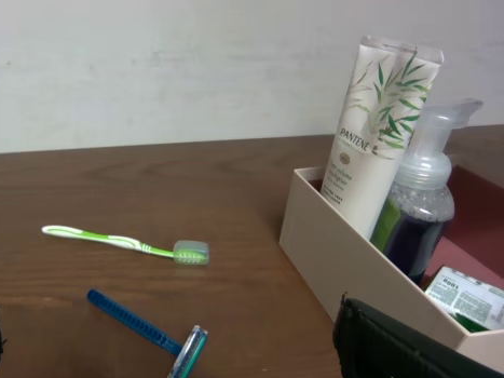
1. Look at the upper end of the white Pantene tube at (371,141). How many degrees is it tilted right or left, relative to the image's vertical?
18° right
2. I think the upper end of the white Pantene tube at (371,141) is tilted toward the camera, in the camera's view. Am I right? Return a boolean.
True
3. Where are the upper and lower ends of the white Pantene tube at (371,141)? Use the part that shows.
(404,38) and (342,231)
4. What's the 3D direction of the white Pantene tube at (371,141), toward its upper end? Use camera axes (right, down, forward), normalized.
[0.16, -0.91, -0.38]
